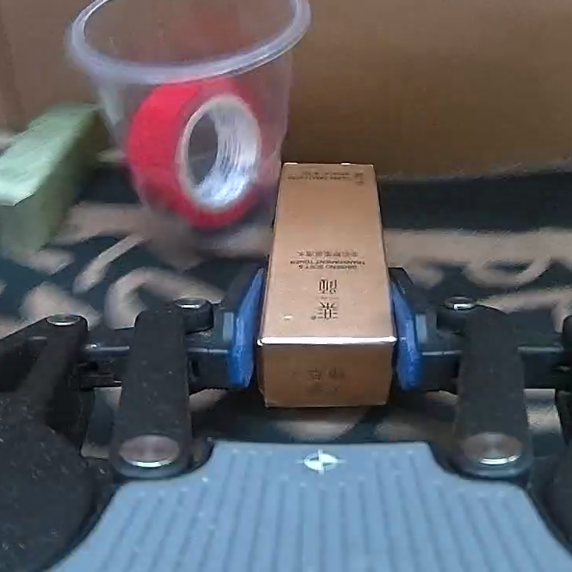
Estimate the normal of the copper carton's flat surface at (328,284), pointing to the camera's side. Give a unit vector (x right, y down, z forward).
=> x=-0.03, y=-0.75, z=-0.66
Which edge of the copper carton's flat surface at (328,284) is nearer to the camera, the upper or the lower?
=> lower
